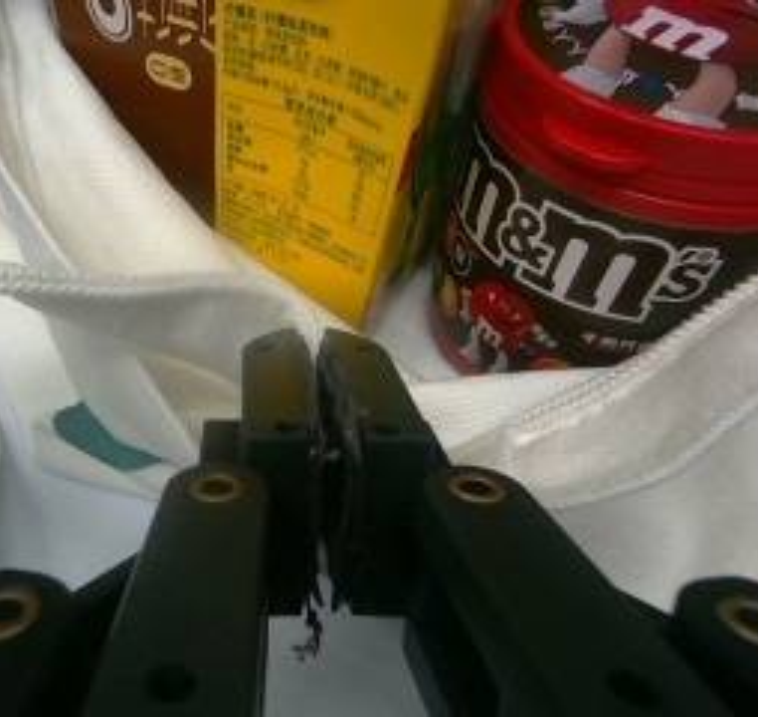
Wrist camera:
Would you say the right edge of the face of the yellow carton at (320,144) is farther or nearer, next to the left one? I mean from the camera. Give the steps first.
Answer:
Normal (right, down, forward): x=-0.43, y=0.63, z=-0.65
Result: nearer
